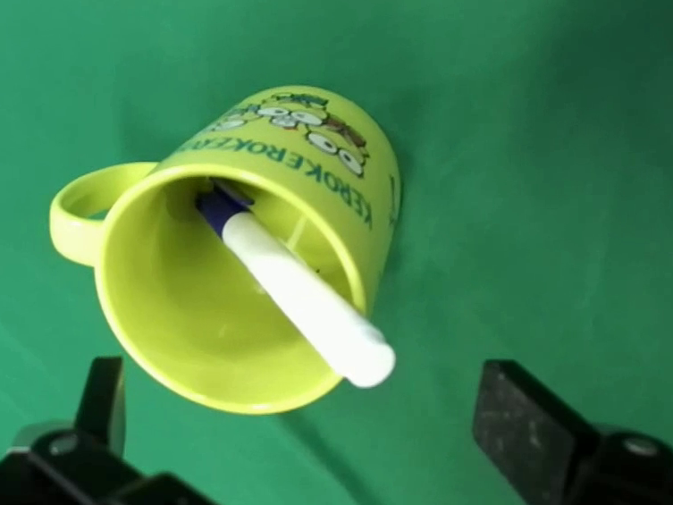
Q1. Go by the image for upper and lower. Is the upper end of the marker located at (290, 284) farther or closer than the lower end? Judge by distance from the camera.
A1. Farther

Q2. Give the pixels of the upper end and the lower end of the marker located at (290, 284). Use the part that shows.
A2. (203, 189) and (381, 382)

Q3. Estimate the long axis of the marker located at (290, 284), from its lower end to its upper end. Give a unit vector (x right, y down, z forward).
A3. [-0.46, -0.41, 0.78]

